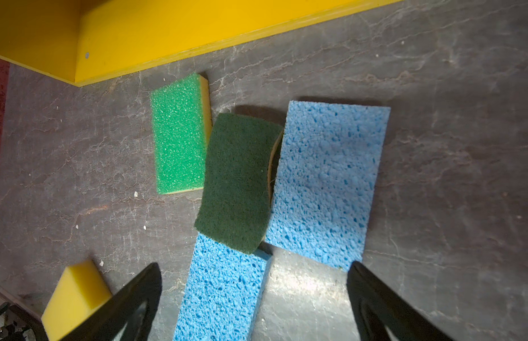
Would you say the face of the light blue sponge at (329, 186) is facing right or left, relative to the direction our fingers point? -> left
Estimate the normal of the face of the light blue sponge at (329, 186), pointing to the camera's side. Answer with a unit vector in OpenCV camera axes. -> (-0.33, -0.04, -0.94)
